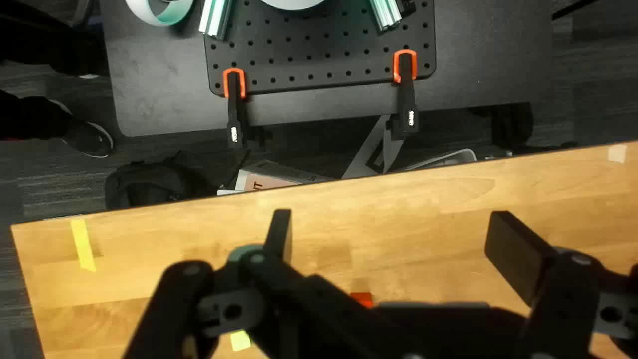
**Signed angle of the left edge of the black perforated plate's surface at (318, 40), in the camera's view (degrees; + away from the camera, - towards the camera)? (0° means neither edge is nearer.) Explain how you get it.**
Normal (right, down, forward): x=-0.03, y=0.12, z=-0.99
Result: 2

